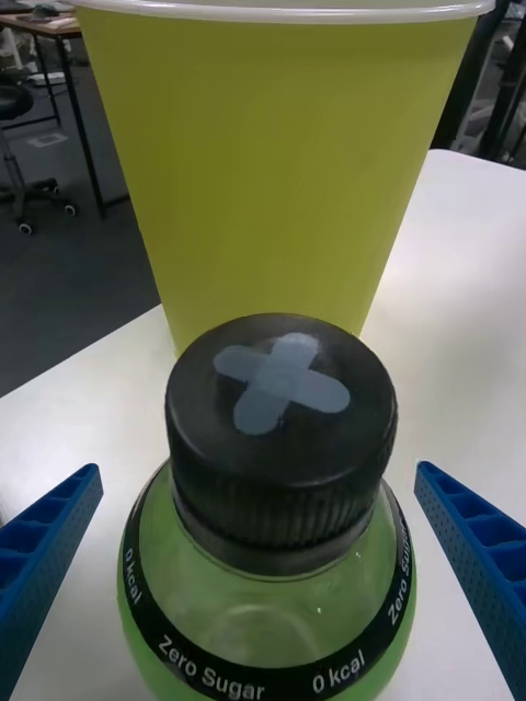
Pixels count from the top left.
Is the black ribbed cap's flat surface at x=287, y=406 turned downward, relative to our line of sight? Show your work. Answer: Normal (right, down, forward): x=0.01, y=-0.69, z=-0.72
Result: No
